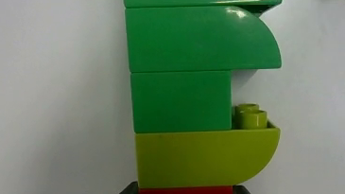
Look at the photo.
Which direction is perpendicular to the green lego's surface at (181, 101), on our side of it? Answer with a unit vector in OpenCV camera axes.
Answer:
[-0.04, 0.16, -0.99]
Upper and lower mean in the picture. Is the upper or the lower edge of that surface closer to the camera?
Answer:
Upper.
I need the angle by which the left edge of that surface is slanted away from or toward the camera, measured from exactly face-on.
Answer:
Away by 1°.
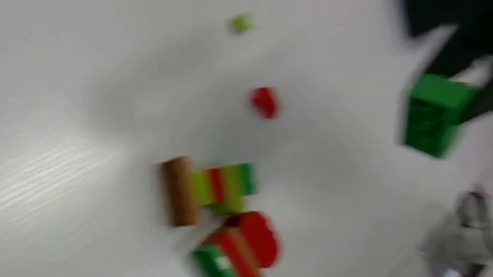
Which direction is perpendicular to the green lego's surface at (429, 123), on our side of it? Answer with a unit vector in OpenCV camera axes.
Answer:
[-0.59, 0.60, -0.54]
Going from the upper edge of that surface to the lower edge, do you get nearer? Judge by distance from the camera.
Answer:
No.
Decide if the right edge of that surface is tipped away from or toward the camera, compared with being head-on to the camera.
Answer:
Toward.
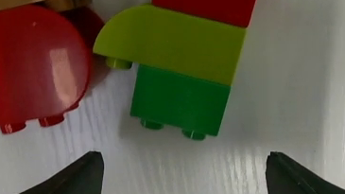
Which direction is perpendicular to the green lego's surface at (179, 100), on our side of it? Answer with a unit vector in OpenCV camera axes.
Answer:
[-0.10, 0.32, -0.94]
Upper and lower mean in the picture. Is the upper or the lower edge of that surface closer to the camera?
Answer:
Upper.
